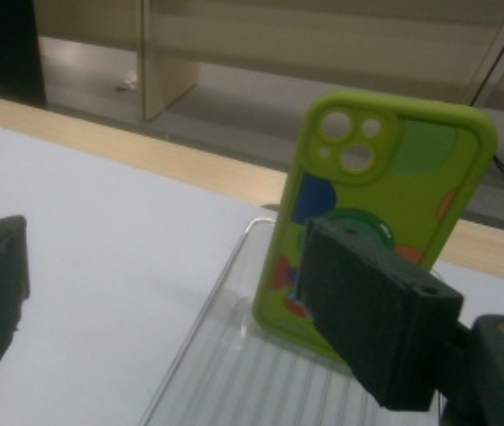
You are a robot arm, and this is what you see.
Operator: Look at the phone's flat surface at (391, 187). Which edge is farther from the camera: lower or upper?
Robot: Lower.
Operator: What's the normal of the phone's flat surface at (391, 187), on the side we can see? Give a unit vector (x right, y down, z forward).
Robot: [-0.23, 0.42, -0.88]
